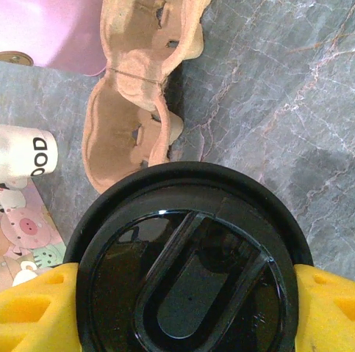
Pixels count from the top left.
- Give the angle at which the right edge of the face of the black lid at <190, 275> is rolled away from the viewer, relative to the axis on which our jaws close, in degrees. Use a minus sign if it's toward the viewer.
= -3
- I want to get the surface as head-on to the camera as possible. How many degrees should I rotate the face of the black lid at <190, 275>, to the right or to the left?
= turn it right by 4°
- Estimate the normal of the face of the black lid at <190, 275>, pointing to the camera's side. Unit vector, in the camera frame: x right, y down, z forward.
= x=-0.10, y=0.05, z=-0.99
